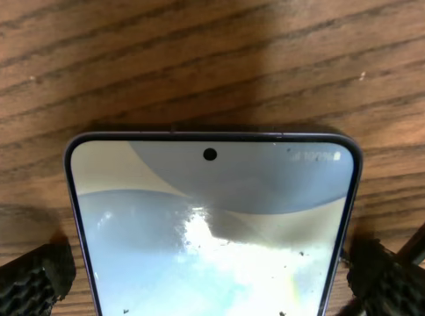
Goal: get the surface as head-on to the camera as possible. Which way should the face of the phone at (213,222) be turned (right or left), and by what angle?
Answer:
turn it 2 degrees left
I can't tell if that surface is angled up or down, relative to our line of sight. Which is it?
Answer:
down
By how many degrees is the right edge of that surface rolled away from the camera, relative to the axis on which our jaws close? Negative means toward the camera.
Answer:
-1
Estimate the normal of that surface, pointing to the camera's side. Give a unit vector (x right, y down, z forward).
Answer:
(0.02, 0.41, -0.91)
